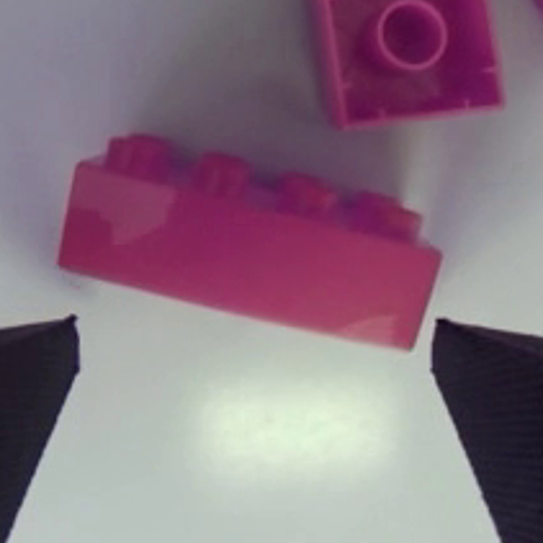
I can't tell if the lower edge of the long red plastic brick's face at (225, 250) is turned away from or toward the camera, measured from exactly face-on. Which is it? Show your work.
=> Normal (right, down, forward): (0.00, 0.27, -0.96)
Result: away
